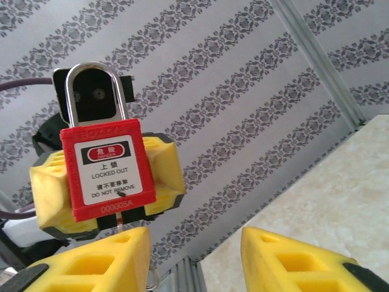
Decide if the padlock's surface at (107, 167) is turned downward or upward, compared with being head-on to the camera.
up
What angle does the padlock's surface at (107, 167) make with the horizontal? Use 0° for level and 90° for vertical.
81°
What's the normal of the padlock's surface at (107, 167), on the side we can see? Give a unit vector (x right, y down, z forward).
[0.28, -0.24, -0.93]
